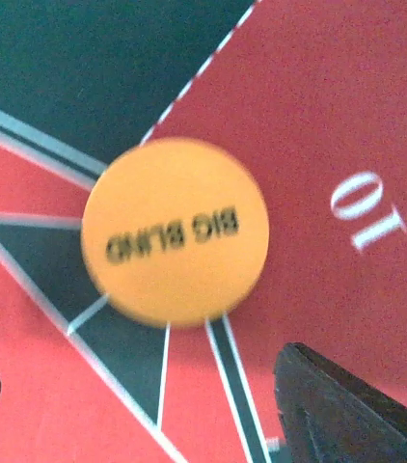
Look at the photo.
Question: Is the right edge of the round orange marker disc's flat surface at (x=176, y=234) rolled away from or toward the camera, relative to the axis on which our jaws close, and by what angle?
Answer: 5 degrees toward

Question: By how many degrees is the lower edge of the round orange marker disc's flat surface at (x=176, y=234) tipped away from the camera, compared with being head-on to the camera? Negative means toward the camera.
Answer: 7

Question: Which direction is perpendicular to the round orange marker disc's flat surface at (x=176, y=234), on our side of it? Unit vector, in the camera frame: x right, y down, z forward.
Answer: (0.10, 0.10, -0.99)

